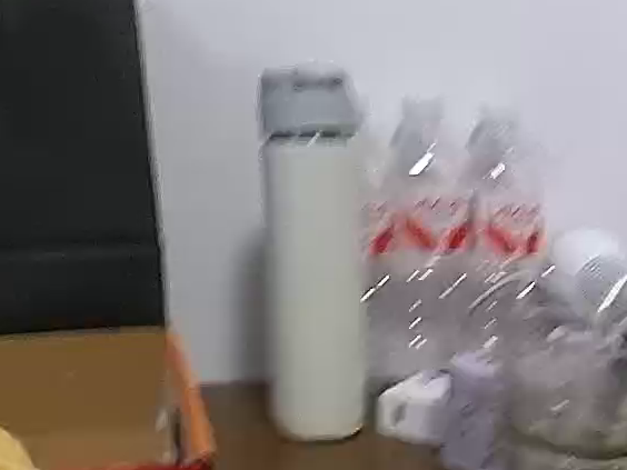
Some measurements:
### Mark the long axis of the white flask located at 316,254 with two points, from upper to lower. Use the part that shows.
308,68 and 313,442

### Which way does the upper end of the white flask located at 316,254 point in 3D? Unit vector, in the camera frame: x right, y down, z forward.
x=0.00, y=-1.00, z=-0.10

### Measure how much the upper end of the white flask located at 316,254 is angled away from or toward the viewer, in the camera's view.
7° toward the viewer

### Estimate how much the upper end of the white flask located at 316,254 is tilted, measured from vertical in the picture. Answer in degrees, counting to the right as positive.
-1

